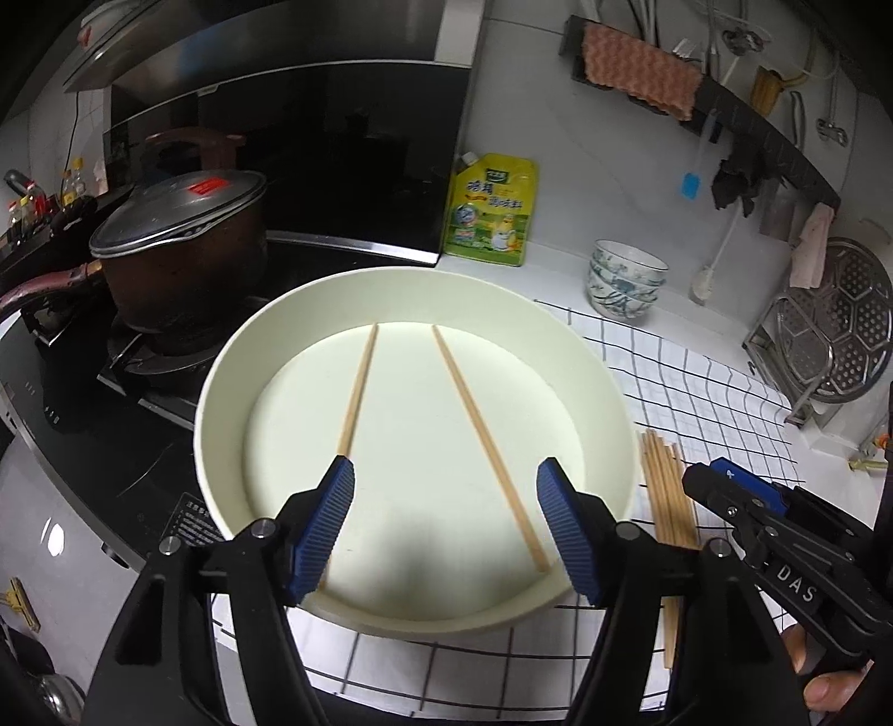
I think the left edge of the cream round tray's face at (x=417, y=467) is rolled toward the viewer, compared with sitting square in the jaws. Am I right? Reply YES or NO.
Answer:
YES
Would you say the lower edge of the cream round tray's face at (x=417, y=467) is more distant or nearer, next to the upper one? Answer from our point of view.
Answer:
nearer
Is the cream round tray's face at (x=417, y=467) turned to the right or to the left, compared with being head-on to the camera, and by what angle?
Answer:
6 degrees to the right
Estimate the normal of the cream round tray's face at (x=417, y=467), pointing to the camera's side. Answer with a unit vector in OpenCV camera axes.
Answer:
(0.16, -0.72, -0.68)
